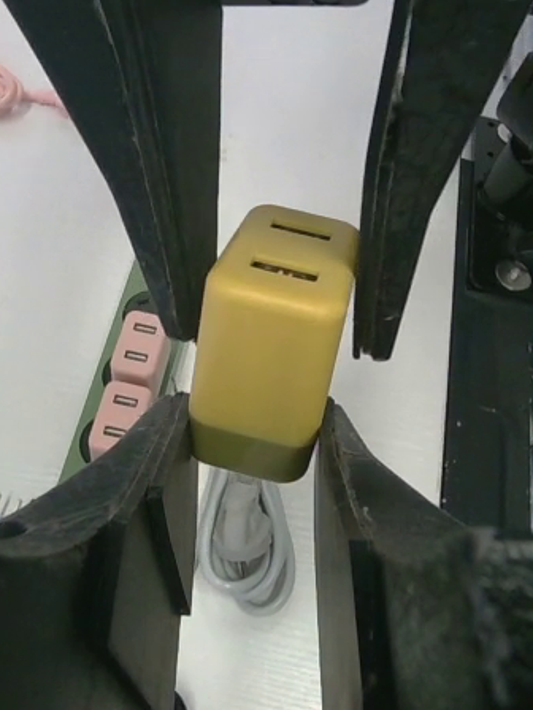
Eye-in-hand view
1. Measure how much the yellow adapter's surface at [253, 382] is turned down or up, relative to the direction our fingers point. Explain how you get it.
Normal (right, down, forward): [-0.22, 0.53, -0.82]
Fingers: [0.03, -0.79, 0.61]
Result: 20° up.
